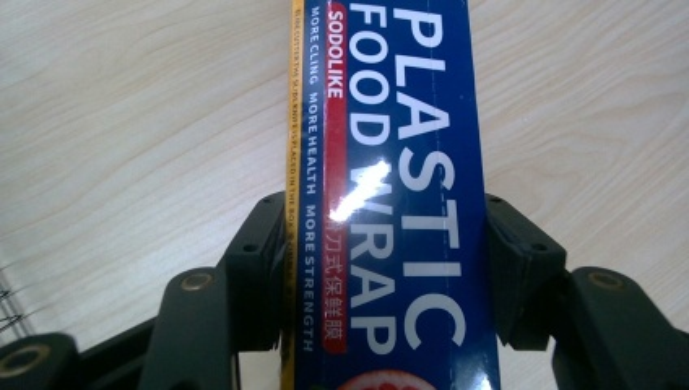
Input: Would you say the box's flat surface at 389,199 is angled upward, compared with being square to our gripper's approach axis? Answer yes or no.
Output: yes
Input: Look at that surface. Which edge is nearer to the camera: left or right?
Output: the left edge
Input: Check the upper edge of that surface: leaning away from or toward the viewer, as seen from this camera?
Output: away from the viewer
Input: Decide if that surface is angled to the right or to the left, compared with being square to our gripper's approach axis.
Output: to the right
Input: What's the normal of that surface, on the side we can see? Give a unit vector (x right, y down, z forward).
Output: x=0.12, y=-0.23, z=-0.96
